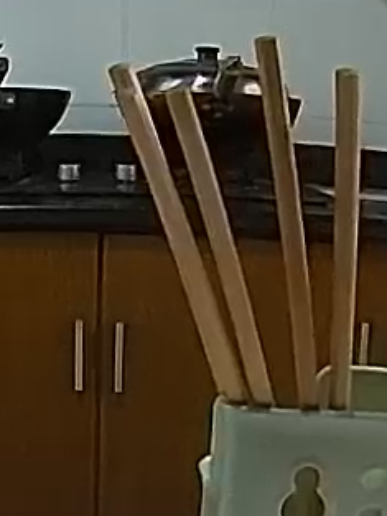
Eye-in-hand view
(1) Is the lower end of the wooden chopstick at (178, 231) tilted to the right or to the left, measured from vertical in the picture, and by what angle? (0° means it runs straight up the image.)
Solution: 19° right
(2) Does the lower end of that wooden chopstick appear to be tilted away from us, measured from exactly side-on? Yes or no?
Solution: yes
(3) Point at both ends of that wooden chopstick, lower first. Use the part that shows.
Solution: (234, 402) and (116, 63)
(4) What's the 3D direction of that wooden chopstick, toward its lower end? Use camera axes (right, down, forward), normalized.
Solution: (0.27, 0.82, 0.51)
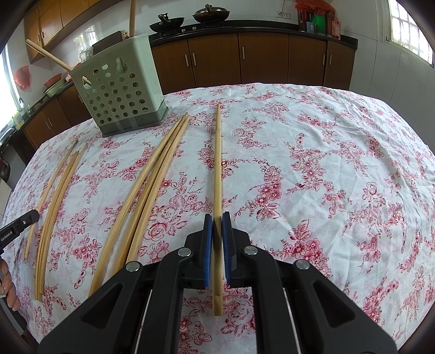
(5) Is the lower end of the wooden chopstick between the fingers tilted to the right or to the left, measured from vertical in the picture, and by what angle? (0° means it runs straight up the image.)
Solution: 0°
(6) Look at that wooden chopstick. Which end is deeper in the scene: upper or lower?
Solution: upper
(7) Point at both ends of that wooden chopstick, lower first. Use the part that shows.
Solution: (216, 315) and (218, 103)
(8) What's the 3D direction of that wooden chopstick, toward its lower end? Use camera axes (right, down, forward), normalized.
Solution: (-0.01, 0.77, -0.63)
